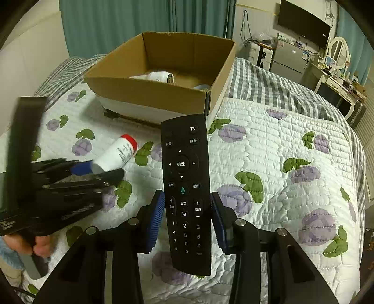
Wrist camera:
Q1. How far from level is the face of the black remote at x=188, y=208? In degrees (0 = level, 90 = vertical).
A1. 26°.

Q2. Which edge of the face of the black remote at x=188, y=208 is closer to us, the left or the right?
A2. Right.

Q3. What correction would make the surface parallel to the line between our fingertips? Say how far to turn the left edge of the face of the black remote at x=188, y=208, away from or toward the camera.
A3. Turn it 16° toward the camera.

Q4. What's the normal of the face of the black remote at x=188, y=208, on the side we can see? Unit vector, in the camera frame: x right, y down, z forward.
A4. [-0.27, -0.20, -0.94]

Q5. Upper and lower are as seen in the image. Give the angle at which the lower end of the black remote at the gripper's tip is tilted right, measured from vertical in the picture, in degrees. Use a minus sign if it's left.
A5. 3

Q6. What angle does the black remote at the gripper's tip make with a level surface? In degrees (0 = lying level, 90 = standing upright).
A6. 24°.

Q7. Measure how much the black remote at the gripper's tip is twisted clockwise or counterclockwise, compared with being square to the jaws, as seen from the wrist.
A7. 4° counterclockwise.

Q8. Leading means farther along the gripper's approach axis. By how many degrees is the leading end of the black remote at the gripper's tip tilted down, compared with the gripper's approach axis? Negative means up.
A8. -65

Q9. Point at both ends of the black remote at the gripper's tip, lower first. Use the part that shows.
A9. x=191, y=277 and x=182, y=114

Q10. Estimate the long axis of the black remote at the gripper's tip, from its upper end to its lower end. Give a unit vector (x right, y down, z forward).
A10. [0.05, 0.97, -0.22]

